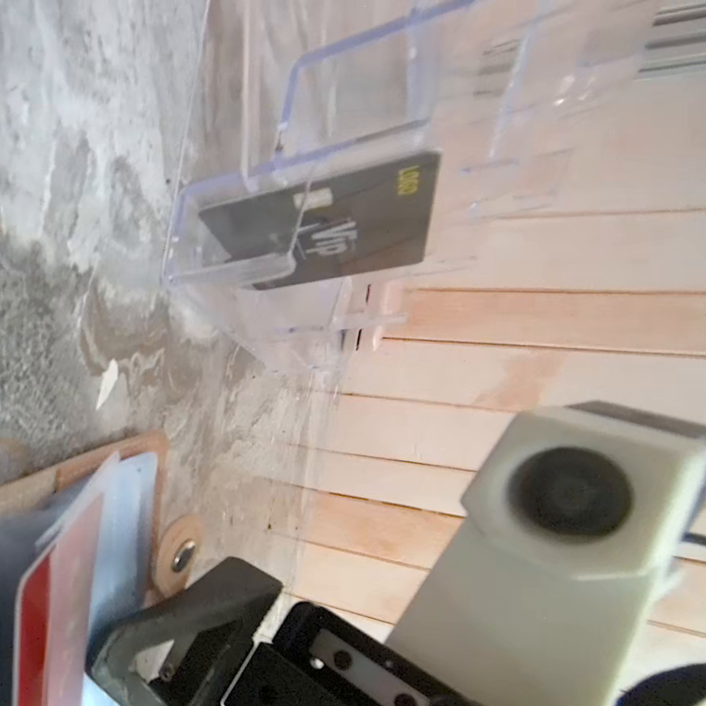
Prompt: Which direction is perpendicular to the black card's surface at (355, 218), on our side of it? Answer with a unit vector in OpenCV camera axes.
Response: x=0.06, y=0.98, z=-0.16

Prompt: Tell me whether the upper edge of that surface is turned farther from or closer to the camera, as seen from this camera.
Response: closer to the camera

